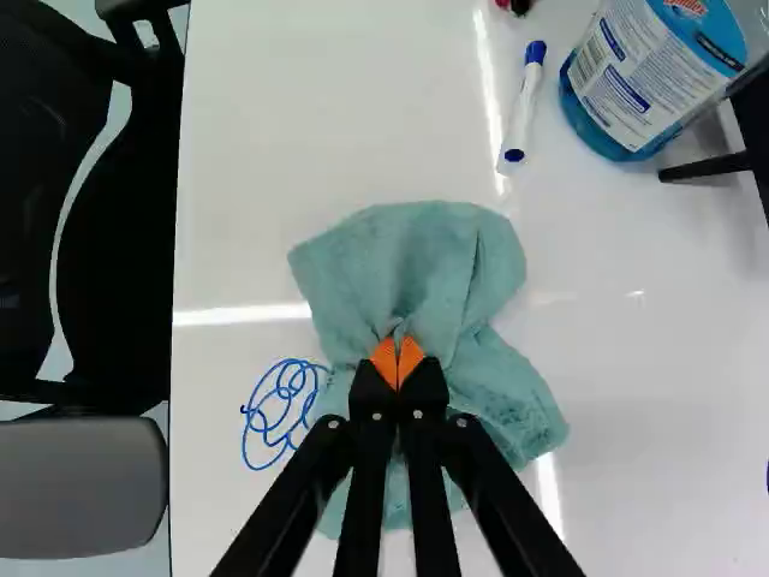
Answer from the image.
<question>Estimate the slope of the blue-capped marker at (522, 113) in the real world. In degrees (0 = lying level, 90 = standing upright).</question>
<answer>3°</answer>
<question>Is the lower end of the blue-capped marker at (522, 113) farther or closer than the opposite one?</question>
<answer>Closer</answer>
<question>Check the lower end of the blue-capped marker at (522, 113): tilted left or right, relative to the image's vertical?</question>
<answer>Left</answer>
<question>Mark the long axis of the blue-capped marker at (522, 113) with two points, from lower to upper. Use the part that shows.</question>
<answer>(507, 174) and (540, 40)</answer>
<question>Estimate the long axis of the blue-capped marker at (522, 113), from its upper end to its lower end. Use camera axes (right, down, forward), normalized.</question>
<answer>(-0.28, 0.95, -0.14)</answer>
